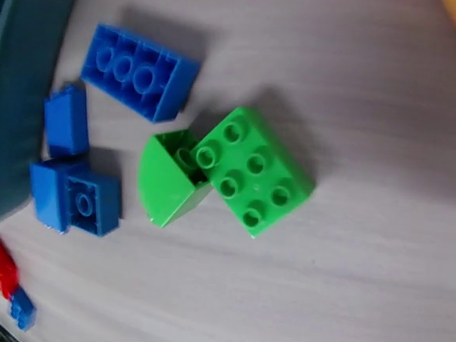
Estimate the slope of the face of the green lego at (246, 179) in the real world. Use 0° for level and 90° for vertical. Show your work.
Normal (right, down, forward): (-0.40, 0.15, -0.90)
Up: (-0.42, 0.19, -0.89)
Result: 3°.
